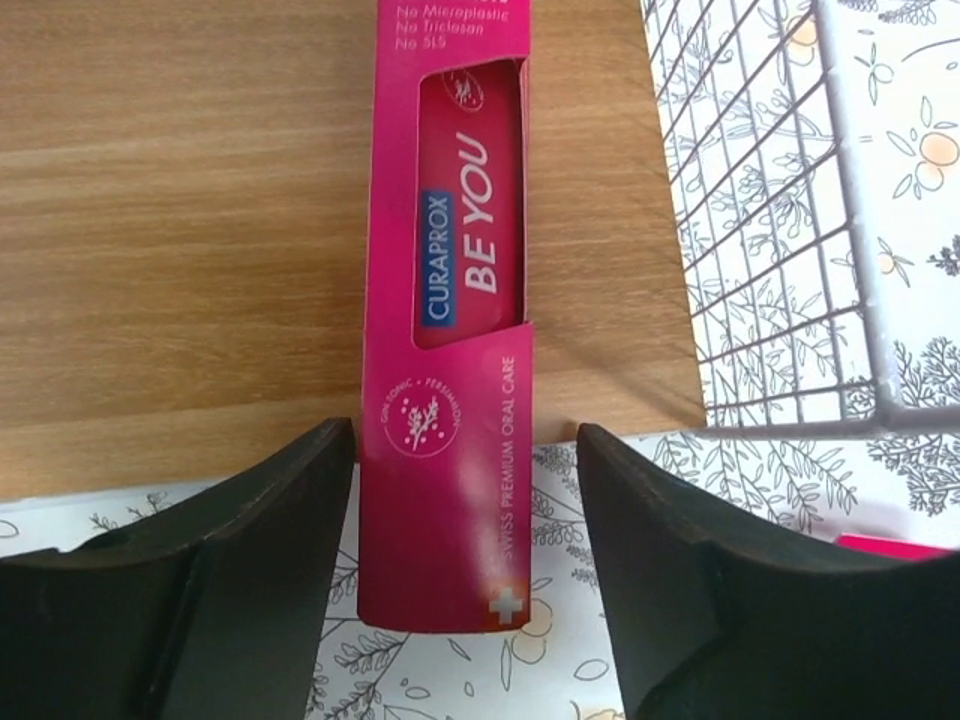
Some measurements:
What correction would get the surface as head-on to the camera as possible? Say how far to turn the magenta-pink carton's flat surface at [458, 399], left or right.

Turn it 3 deg left

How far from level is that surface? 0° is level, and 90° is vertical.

2 deg

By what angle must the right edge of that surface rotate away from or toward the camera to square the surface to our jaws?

Turn it 4 deg toward the camera

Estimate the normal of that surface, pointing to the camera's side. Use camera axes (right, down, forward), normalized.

x=0.08, y=-0.11, z=-0.99

